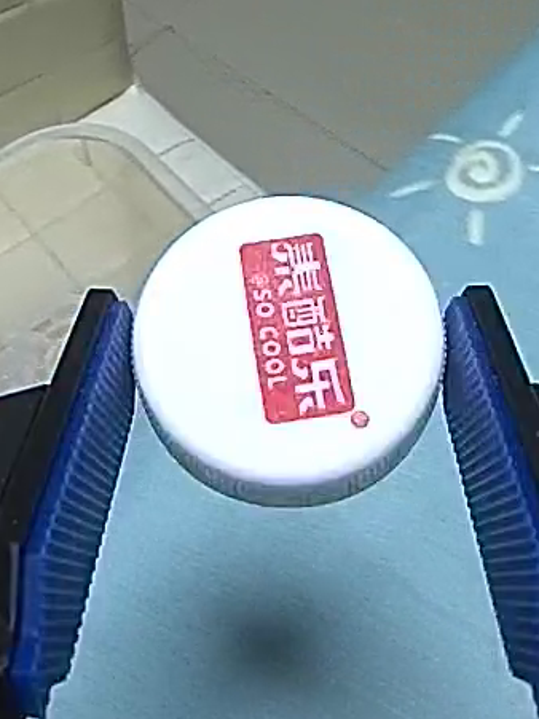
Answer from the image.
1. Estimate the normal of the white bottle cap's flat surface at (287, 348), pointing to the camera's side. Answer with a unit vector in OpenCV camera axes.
[-0.01, -0.34, -0.94]
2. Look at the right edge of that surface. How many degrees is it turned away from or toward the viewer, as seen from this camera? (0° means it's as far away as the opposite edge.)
0 deg
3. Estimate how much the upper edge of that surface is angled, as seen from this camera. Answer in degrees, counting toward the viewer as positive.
-21
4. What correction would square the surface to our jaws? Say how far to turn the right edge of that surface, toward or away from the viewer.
0 deg
